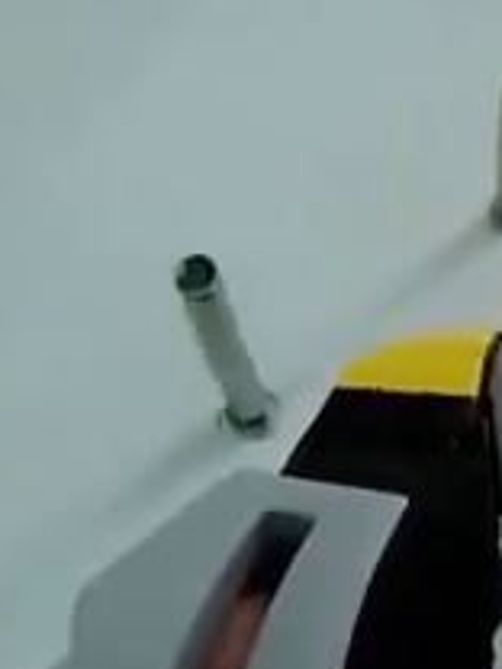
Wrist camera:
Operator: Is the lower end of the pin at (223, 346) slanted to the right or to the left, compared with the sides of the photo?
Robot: To the right.
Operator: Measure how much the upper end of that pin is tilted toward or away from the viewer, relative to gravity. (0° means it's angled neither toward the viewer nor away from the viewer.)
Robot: 1° toward the viewer.
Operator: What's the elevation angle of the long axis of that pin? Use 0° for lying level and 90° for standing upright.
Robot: 89°.
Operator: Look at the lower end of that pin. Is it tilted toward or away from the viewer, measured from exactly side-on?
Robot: Away from the viewer.
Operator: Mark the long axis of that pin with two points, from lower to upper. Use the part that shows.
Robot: (261, 432) and (191, 257)
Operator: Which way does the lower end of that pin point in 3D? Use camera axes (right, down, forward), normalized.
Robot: x=0.19, y=0.62, z=0.76
